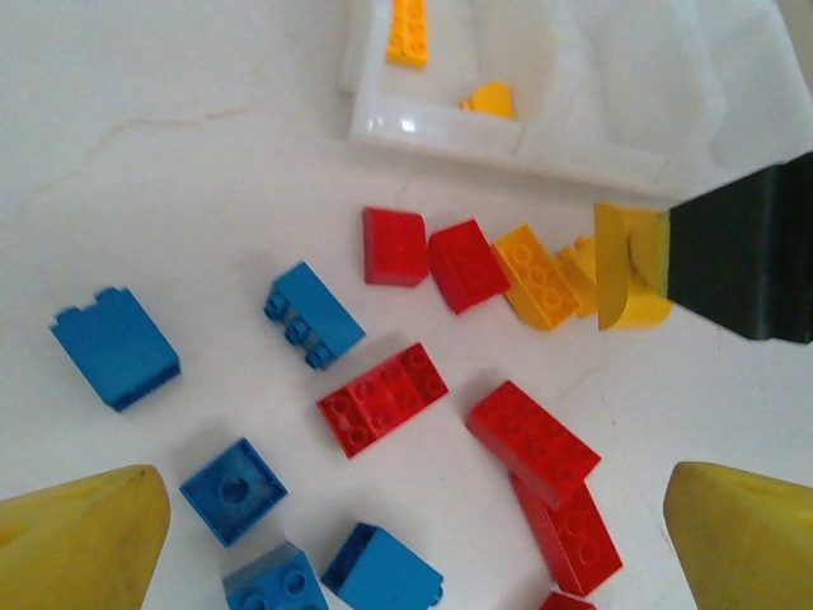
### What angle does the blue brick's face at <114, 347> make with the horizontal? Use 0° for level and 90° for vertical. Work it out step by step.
Normal (right, down, forward): (0.36, -0.31, -0.88)
Up: (0.37, -0.30, -0.88)
Result: 1 deg

